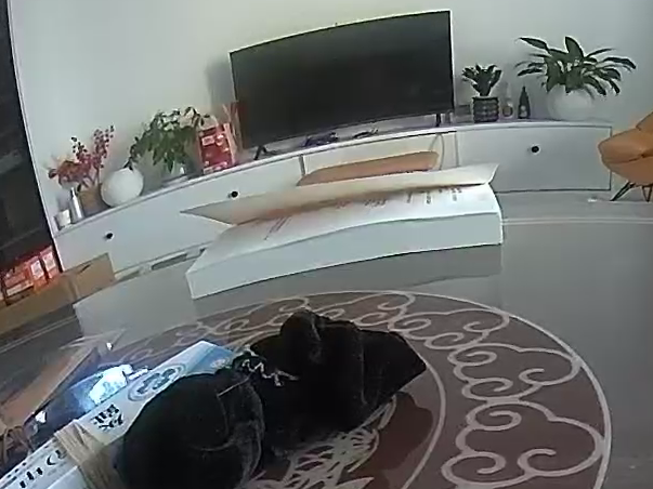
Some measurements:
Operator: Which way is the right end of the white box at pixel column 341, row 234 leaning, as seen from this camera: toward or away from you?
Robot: Toward
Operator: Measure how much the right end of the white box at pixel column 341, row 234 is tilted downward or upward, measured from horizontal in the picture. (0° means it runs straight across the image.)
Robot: 11° up
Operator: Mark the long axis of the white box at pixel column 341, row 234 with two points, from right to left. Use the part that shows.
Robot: column 500, row 214 and column 186, row 273
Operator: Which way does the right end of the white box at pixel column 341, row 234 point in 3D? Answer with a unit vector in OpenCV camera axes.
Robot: [0.97, -0.16, -0.17]
